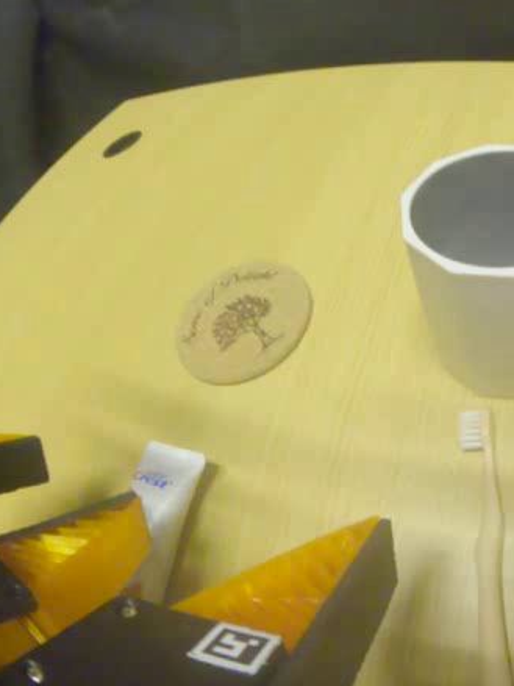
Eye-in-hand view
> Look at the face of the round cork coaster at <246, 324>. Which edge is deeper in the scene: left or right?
the left edge
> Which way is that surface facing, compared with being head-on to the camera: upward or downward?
upward
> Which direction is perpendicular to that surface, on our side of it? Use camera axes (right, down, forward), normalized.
x=-0.43, y=-0.50, z=-0.75
